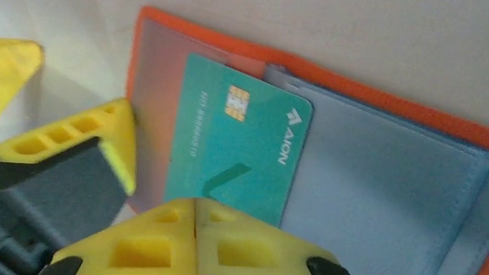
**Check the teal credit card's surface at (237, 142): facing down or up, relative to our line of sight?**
Down

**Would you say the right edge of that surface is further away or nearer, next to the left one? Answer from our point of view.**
Nearer

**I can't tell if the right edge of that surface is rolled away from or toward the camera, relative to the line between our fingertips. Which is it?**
Toward

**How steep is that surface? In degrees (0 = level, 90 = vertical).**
2 degrees

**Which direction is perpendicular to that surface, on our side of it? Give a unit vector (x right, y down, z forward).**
[-0.57, 0.23, -0.79]

